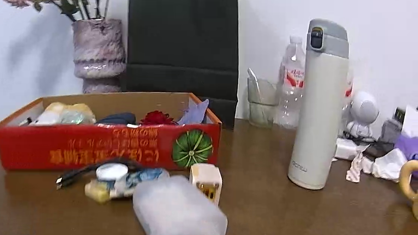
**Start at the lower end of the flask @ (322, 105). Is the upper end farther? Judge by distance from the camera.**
Nope

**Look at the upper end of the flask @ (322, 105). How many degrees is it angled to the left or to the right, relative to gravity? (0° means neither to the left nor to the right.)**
0 degrees

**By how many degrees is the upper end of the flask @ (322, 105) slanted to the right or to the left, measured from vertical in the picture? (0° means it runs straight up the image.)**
8 degrees right

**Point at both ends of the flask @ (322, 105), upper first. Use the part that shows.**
(328, 20) and (304, 188)

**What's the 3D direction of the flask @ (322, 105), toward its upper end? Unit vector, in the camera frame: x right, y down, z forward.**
x=0.07, y=-0.96, z=-0.27

